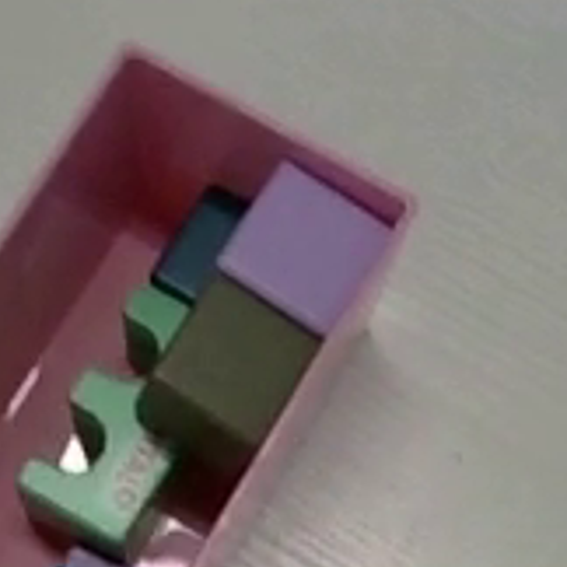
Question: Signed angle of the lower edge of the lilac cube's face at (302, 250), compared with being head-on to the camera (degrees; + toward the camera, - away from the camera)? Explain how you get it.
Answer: Normal (right, down, forward): [0.12, -0.35, -0.93]
Result: 22

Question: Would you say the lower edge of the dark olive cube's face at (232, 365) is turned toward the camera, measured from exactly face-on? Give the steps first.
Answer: Normal (right, down, forward): [0.14, -0.32, -0.94]
Result: yep

